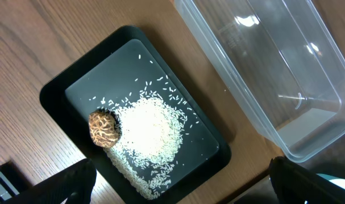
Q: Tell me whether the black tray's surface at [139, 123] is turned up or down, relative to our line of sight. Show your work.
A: Normal (right, down, forward): (0.01, 0.07, -1.00)
Result: down
